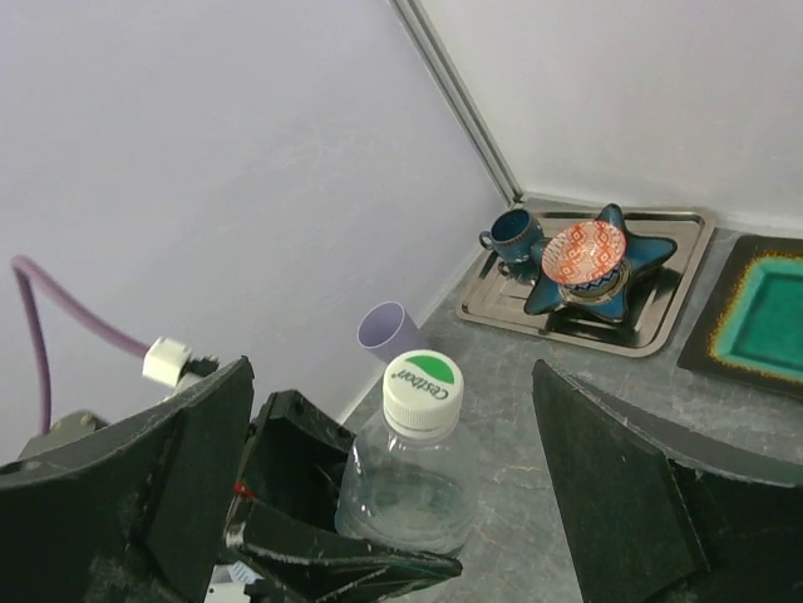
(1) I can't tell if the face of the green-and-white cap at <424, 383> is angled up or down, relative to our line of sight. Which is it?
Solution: Up
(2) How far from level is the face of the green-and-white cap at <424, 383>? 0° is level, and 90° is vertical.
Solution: 36 degrees
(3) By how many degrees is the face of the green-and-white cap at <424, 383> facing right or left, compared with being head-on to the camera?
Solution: Right by 4 degrees
